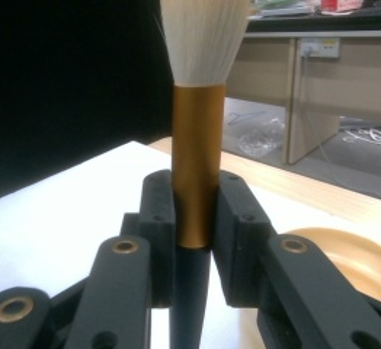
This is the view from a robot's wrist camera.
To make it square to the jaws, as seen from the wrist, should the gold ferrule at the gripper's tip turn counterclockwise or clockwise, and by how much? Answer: 0 deg
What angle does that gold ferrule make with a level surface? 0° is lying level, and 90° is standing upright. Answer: 77 deg
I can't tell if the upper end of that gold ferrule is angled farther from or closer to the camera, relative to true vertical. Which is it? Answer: Farther from the camera
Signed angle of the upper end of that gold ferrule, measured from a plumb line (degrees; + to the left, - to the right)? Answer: -3
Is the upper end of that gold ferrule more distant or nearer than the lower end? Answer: Nearer
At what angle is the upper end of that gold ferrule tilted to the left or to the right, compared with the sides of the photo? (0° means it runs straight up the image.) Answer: 2 deg to the right
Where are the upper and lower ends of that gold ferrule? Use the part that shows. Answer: <199, 84> and <193, 248>
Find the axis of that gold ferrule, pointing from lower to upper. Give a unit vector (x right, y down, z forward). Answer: [0.03, -0.96, -0.28]
